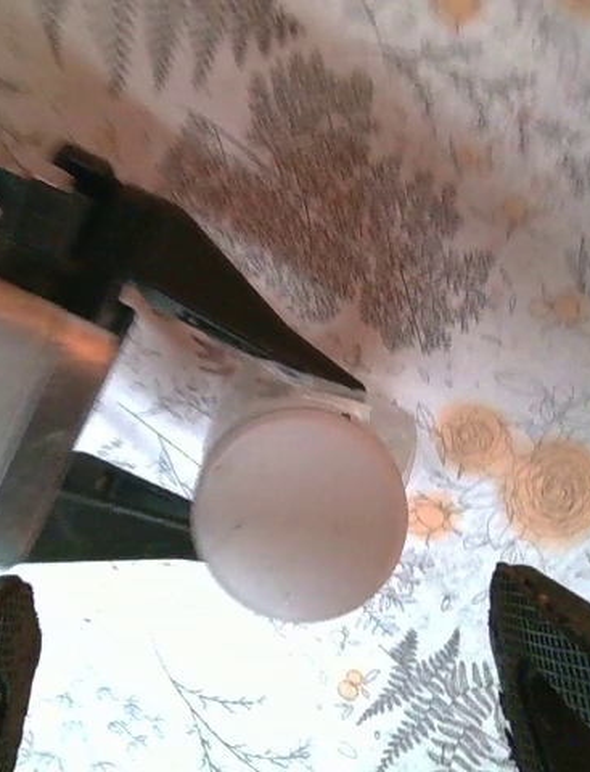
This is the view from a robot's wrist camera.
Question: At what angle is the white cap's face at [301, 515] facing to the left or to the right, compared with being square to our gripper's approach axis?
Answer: to the left by 1 deg

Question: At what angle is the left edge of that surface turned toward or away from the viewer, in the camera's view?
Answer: toward the viewer by 3 deg

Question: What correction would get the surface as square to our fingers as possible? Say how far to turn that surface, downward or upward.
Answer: turn it downward by 30 deg

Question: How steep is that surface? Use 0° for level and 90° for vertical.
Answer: 5 deg

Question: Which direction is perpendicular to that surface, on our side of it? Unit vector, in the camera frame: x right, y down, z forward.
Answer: (0.04, -0.06, -1.00)

